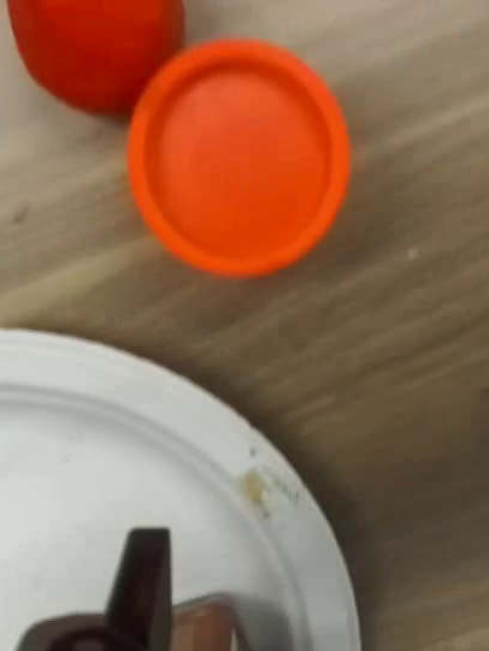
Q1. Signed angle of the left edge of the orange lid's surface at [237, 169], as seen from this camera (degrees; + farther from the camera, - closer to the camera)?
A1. 2

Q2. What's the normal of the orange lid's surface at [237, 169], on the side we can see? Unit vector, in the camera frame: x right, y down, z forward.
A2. x=-0.03, y=0.13, z=-0.99

